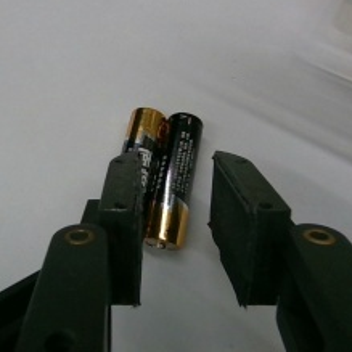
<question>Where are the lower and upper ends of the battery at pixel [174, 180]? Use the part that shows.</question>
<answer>[158, 248] and [190, 113]</answer>
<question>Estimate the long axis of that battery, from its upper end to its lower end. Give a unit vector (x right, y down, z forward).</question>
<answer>(-0.21, 0.91, -0.36)</answer>
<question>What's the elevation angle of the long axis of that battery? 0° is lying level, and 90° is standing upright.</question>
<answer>0°</answer>
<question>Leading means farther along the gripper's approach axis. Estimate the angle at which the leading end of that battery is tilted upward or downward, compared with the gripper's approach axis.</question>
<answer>upward by 49°</answer>
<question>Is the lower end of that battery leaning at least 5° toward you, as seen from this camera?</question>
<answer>yes</answer>
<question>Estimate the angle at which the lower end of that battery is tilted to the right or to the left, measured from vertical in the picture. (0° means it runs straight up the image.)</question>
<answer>to the left by 13°</answer>
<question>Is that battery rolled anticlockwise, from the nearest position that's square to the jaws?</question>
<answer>no</answer>
